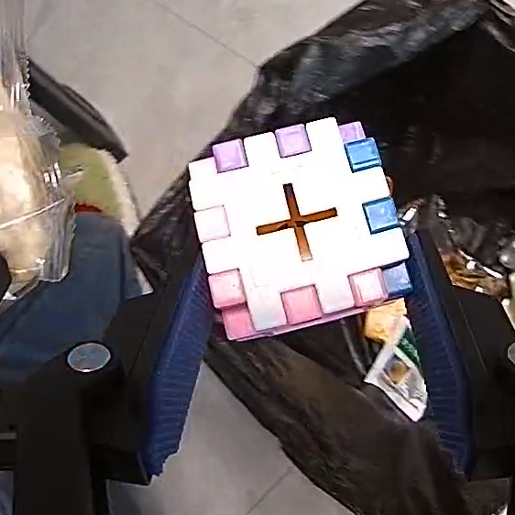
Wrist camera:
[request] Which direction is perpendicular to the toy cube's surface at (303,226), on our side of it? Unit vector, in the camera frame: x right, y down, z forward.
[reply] (-0.09, -0.10, -0.99)
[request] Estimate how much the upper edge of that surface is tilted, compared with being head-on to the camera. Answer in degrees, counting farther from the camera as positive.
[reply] 9
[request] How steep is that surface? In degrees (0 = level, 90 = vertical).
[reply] 19°
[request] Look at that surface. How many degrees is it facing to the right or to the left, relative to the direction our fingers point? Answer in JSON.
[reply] {"direction": "none", "degrees": 0}
